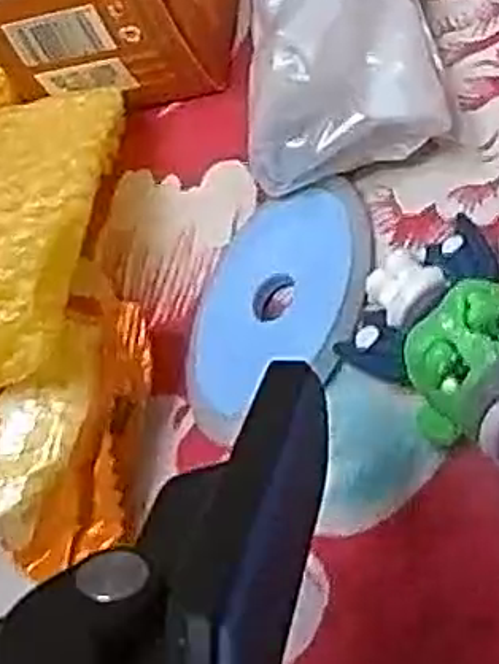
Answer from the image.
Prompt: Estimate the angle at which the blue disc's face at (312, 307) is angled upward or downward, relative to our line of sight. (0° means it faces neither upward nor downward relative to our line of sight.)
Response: Up by 29°.

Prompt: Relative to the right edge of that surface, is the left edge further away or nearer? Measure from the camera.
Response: Further away.

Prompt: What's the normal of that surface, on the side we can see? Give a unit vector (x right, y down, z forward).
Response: [-0.41, -0.43, -0.80]

